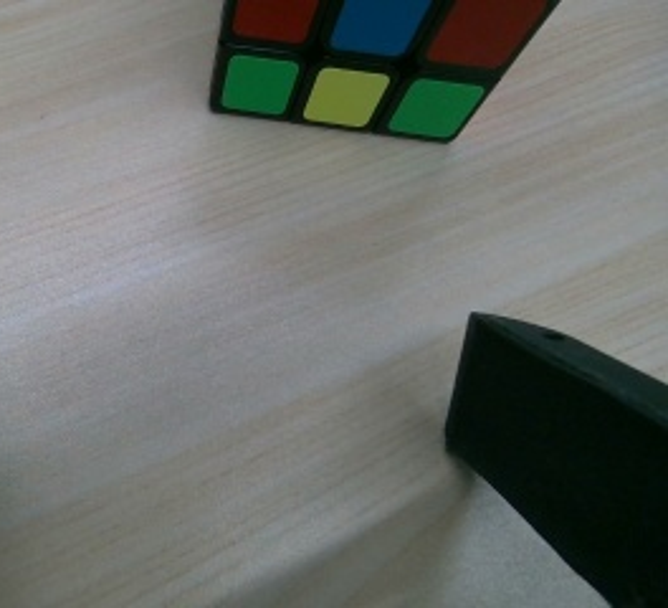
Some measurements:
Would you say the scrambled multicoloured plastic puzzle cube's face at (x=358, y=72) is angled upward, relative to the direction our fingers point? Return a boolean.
false
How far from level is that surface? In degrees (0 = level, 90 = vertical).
87°
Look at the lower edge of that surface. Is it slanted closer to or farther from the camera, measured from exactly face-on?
farther from the camera
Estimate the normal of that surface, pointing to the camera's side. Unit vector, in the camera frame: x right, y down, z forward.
[0.01, 0.86, -0.51]
